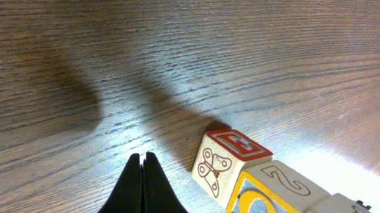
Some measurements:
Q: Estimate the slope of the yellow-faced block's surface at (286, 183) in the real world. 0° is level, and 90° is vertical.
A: 89 degrees
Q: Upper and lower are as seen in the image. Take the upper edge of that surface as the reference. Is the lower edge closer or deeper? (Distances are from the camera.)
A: closer
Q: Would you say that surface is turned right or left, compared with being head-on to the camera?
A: right
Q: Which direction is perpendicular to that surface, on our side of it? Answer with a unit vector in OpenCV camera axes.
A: x=0.15, y=-0.91, z=-0.40
